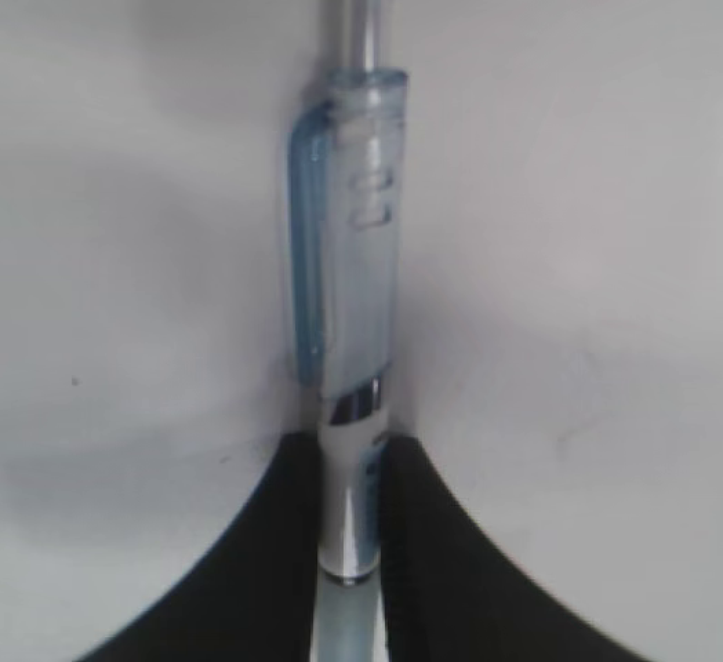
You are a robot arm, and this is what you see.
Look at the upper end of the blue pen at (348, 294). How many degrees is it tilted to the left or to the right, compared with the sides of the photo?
left by 1°
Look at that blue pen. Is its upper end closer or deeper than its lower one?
closer
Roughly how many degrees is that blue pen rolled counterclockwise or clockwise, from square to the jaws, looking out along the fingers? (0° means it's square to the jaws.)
CCW by 1°
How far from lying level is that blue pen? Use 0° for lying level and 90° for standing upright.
2°
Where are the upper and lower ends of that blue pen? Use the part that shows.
(345, 0) and (352, 582)
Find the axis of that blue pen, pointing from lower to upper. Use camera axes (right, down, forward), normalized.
[0.00, -0.90, -0.45]
